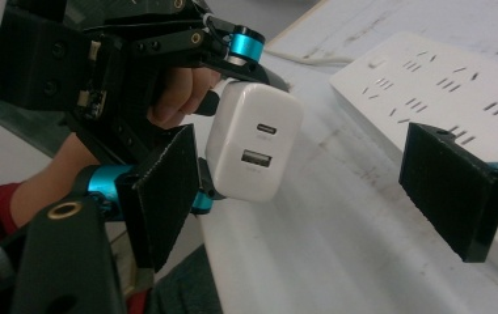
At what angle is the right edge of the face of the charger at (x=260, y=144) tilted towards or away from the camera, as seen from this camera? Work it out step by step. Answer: Normal (right, down, forward): [0.09, 0.26, -0.96]
Result: 8 degrees away.
